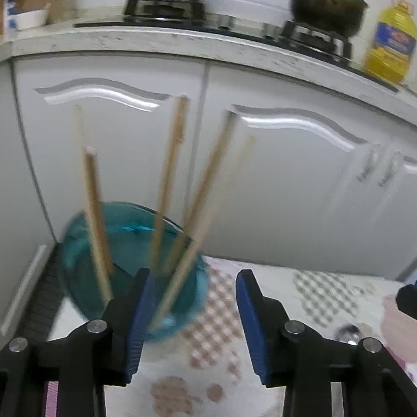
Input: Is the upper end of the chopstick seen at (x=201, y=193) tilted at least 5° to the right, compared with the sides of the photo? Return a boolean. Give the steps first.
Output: Ends: upper (x=235, y=113); lower (x=167, y=274)
Result: true
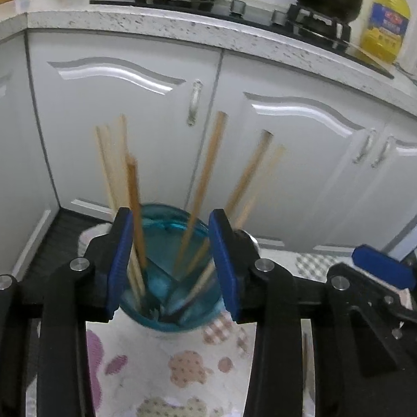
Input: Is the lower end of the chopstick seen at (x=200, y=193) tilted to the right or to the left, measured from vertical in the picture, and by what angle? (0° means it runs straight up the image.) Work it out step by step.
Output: Ends: lower (x=174, y=273); upper (x=223, y=112)
Result: to the left by 17°
